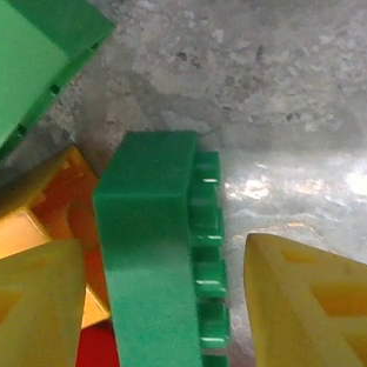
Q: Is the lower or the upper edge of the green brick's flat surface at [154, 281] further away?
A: The lower edge
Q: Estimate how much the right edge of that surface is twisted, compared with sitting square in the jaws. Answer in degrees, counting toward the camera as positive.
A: 8
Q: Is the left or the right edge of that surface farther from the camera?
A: The left edge
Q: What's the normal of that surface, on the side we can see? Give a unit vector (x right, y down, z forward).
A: [-0.09, 0.52, -0.85]
